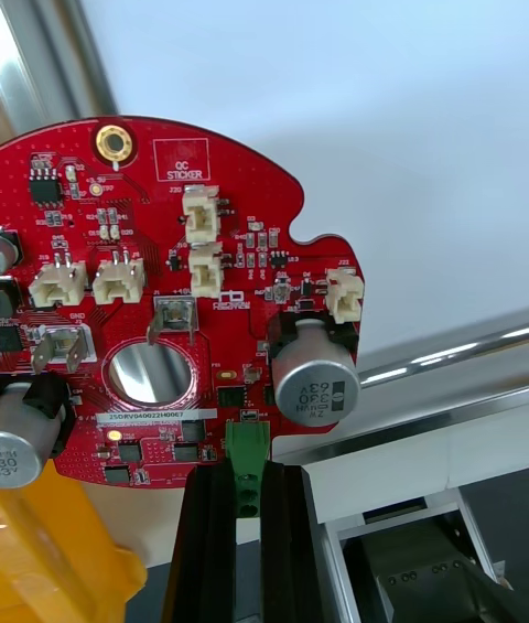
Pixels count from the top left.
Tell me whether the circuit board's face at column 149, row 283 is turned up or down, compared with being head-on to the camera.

Down

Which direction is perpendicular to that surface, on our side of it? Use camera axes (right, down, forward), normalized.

[0.10, 0.49, -0.86]

